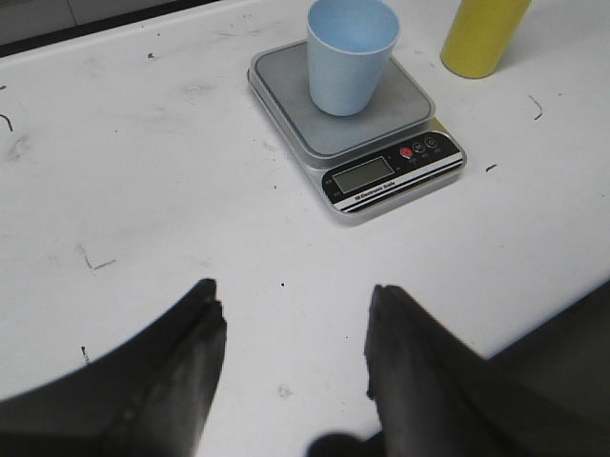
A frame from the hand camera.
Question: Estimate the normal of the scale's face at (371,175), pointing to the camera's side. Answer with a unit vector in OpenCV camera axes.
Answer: (0.14, -0.40, -0.90)

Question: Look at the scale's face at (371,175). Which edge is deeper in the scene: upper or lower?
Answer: upper

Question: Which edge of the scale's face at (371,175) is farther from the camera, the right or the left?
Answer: right

